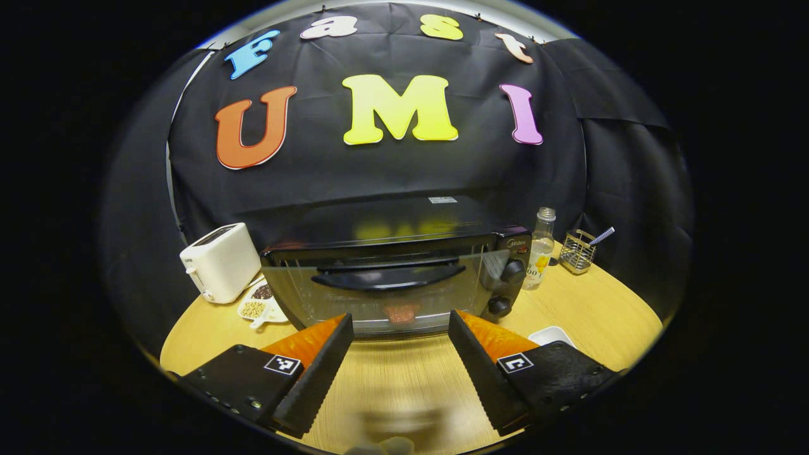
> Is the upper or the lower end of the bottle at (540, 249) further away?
the lower end
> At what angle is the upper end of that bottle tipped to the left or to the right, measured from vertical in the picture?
11° to the right
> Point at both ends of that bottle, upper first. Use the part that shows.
(546, 207) and (530, 290)
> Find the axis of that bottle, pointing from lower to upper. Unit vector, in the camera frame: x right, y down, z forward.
(0.00, -0.98, -0.19)
